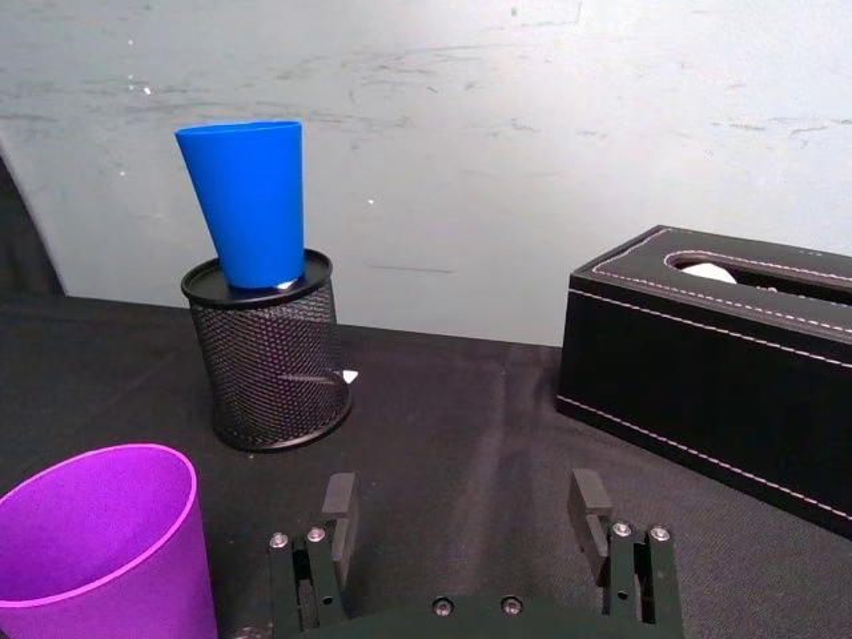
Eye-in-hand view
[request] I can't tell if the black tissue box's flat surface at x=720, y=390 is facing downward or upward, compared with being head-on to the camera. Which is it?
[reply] Downward
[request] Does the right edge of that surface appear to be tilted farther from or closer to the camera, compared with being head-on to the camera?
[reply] Closer to the camera
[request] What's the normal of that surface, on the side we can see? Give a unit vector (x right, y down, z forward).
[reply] (-0.67, 0.37, -0.64)
